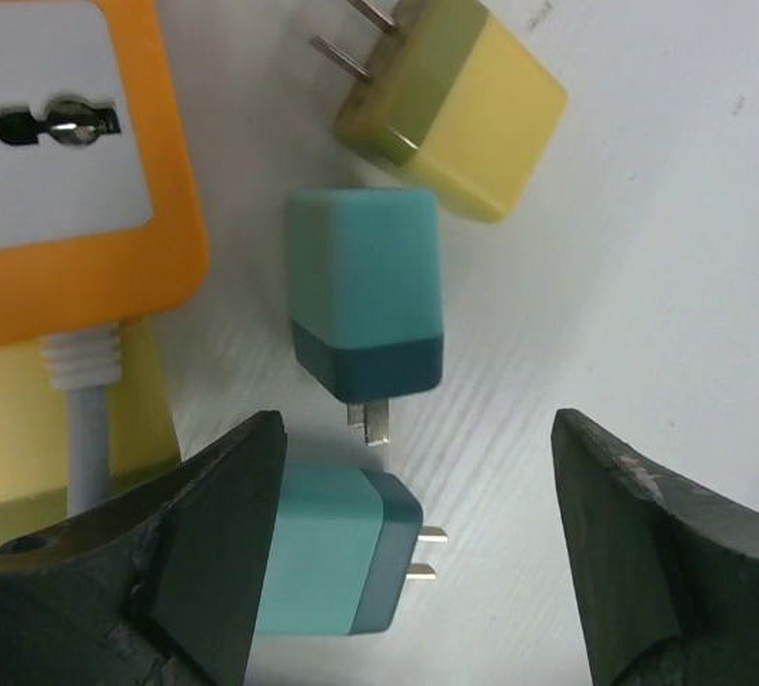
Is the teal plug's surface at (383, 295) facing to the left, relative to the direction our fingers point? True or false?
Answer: false
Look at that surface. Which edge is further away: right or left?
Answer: right
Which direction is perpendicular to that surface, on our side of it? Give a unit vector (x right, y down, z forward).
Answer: x=0.30, y=0.20, z=-0.93
